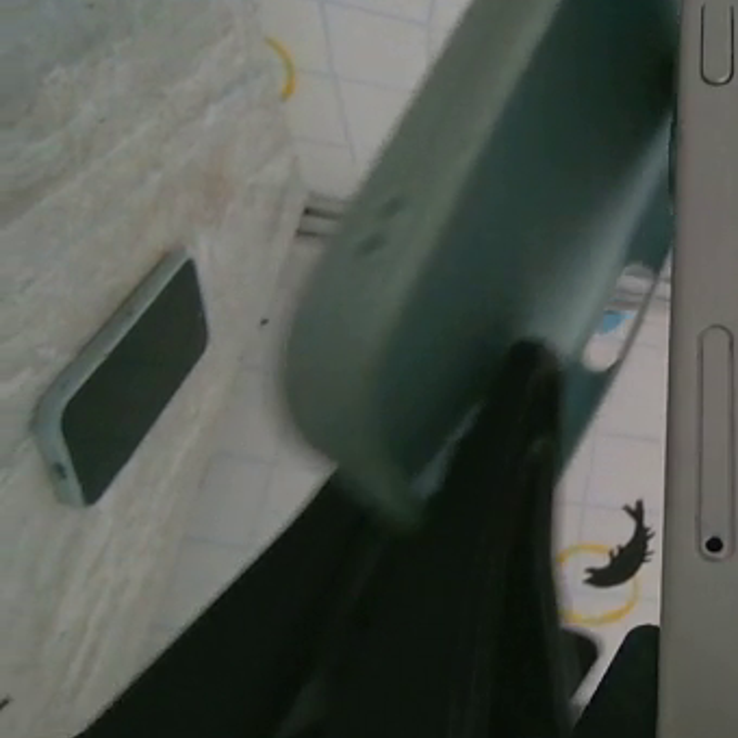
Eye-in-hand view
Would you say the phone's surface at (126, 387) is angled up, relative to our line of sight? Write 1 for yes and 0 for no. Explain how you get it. Normal (right, down, forward): (0.96, 0.15, -0.24)
Result: 0
